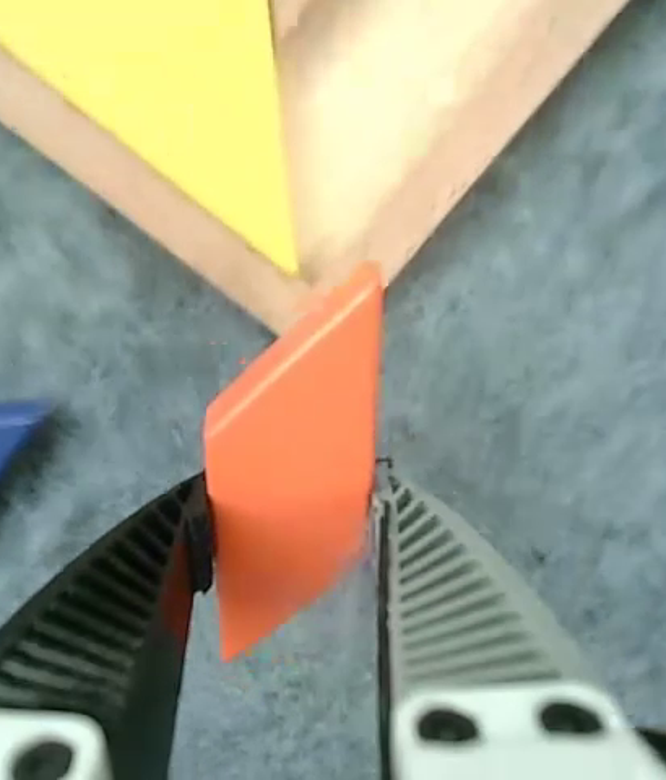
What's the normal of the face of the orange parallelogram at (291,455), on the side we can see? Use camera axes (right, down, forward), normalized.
[0.07, 0.49, -0.87]
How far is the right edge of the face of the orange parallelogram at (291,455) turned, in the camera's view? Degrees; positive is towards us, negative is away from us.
-2
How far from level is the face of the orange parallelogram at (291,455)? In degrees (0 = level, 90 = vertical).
9 degrees
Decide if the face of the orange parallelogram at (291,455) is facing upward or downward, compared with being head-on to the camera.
Downward
